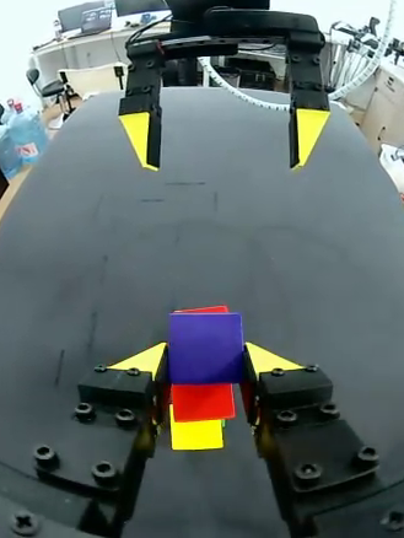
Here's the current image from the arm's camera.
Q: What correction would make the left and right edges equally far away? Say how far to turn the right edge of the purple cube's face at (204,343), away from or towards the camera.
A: turn it 2° towards the camera
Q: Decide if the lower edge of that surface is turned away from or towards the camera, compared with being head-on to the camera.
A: towards the camera
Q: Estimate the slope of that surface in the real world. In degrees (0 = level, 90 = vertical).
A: 11°
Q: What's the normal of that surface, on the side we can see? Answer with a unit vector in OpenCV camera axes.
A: [0.02, -0.63, -0.77]
